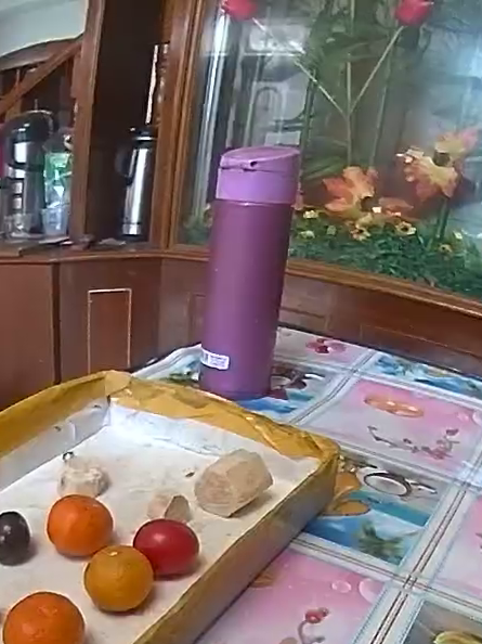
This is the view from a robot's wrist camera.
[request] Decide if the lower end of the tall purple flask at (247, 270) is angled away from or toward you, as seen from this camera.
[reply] away
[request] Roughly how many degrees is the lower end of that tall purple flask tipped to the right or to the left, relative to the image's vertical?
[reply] left by 7 degrees
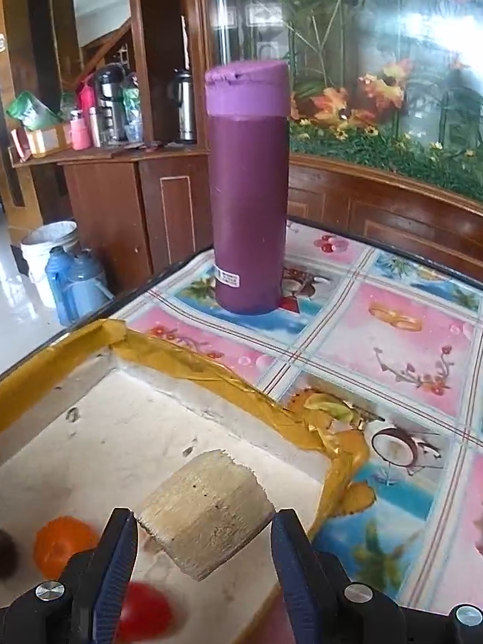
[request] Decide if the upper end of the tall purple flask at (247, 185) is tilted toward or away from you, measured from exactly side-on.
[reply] toward
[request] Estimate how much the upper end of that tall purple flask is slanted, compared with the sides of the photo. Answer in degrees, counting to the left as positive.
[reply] 0
